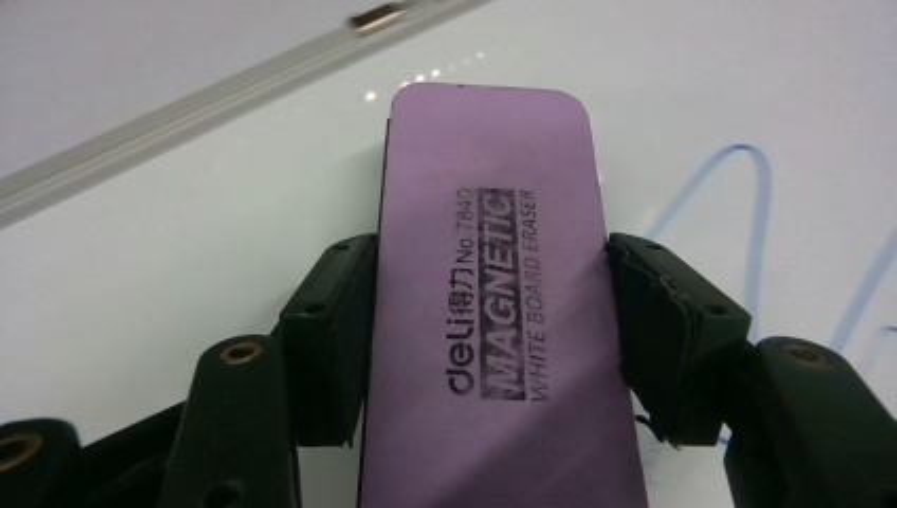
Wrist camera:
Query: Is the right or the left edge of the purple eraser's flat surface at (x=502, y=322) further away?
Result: Right
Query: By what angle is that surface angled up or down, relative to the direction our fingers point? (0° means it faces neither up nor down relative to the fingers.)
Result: Up by 41 degrees
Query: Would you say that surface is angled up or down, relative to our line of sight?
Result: Up
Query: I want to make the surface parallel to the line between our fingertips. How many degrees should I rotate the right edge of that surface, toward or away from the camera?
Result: Turn it toward the camera by 4 degrees
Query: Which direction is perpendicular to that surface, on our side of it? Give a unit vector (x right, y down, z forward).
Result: (0.07, -0.41, -0.91)
